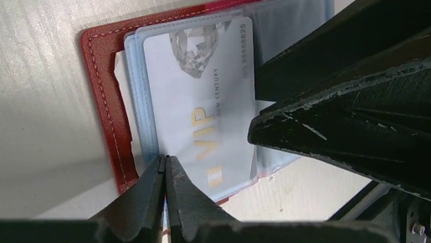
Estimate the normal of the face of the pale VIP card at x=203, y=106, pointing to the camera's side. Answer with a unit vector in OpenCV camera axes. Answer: [0.60, 0.23, -0.77]
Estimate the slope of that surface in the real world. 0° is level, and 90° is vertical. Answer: 4 degrees
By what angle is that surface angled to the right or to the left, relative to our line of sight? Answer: 36 degrees right
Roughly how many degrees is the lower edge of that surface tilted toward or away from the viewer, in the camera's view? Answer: 14 degrees away
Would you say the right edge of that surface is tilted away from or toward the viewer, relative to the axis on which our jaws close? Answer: away
